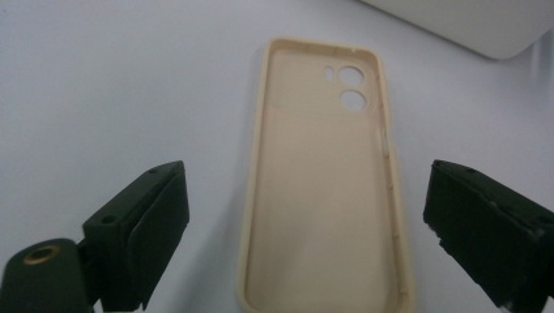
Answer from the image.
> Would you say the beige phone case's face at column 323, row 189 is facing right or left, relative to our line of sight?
right
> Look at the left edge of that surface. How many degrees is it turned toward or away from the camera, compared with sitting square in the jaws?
toward the camera by 7 degrees
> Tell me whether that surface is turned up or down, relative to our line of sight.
up
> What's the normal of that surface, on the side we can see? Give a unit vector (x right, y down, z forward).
[0.12, -0.45, -0.88]
